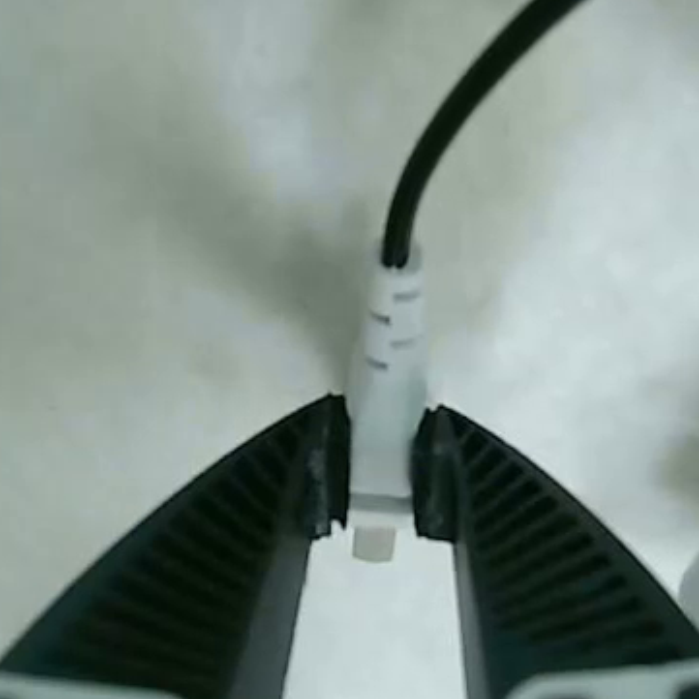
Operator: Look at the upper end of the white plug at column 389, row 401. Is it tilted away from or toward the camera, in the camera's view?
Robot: toward
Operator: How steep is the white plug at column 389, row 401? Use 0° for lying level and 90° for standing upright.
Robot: 6°
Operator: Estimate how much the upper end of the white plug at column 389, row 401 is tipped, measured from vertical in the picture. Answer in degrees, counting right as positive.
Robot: 7
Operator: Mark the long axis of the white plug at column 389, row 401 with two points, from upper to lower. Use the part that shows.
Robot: column 406, row 247 and column 370, row 560
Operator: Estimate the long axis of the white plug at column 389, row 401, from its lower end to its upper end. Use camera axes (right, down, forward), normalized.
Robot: (0.07, -0.83, -0.55)
